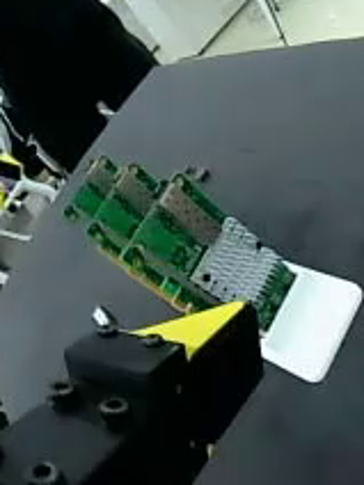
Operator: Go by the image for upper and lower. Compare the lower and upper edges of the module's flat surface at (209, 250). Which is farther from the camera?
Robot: lower
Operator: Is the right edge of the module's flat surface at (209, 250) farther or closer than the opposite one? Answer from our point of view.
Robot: farther
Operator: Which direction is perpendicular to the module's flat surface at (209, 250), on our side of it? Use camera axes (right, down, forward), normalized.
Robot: x=0.36, y=0.27, z=-0.89
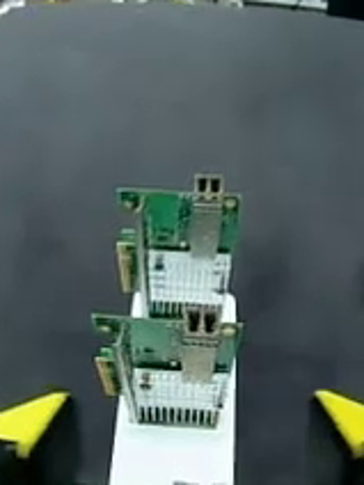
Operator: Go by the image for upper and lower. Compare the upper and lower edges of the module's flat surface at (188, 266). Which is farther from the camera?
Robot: lower
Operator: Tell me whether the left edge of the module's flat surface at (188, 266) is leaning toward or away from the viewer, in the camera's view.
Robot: away
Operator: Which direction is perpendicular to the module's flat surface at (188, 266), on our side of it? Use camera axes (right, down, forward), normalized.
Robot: x=-0.12, y=0.69, z=-0.71
